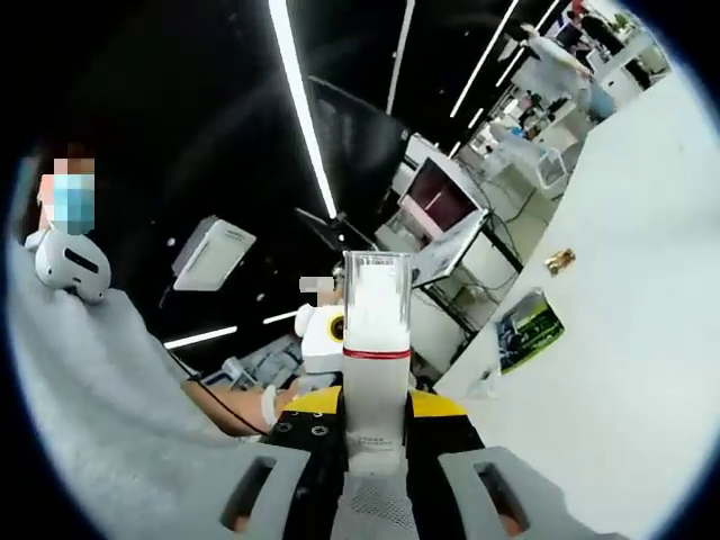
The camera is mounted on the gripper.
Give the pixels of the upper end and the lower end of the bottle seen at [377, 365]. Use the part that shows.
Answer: [376, 252] and [378, 475]
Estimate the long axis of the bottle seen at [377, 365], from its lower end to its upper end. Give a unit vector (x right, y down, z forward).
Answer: (-0.01, -1.00, 0.03)
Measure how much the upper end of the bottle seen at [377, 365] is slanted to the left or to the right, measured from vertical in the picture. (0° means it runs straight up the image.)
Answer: 1° to the left
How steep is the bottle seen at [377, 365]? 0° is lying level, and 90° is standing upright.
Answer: 43°
